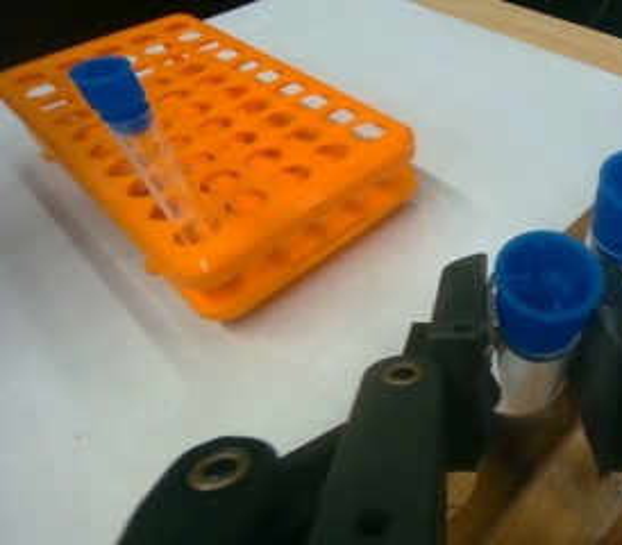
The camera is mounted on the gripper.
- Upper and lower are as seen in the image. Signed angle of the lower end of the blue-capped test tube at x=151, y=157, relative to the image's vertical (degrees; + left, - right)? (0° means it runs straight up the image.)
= -30
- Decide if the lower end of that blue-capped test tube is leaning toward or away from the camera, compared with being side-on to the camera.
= Away.
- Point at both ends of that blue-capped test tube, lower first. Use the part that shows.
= x=200, y=241 and x=93, y=59
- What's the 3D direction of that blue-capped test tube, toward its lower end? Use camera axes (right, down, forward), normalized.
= [0.20, 0.61, 0.77]
